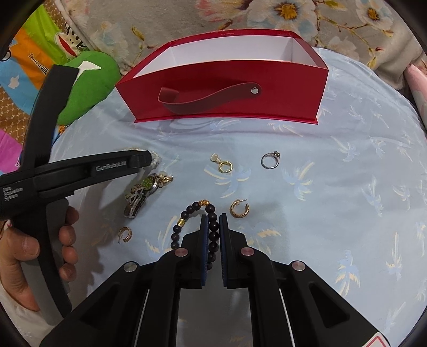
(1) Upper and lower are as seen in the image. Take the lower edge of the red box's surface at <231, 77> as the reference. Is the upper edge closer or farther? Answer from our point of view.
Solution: closer
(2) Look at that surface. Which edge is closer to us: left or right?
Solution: right
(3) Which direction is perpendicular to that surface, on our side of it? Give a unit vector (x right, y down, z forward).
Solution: (-0.20, 0.86, -0.47)
